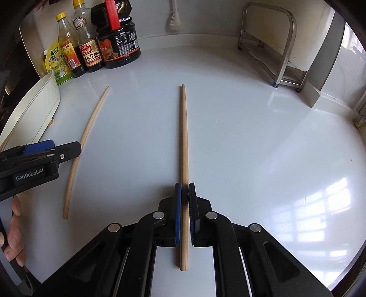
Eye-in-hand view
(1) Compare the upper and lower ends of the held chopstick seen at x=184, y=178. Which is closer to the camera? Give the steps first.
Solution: Ends: upper x=183, y=84; lower x=185, y=271
Axis, lower to upper (right, down, forward): [-0.01, -0.86, 0.51]
Result: lower
